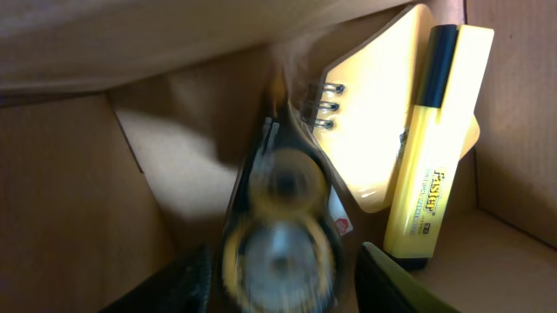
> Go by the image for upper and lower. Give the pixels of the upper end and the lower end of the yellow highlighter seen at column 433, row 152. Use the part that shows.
column 466, row 25 and column 402, row 267
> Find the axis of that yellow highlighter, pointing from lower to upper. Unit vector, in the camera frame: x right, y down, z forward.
(0.09, -0.95, -0.30)
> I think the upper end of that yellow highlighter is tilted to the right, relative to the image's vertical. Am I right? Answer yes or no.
yes
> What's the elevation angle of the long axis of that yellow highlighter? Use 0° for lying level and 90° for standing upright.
1°
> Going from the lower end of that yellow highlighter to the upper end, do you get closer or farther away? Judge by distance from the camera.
closer
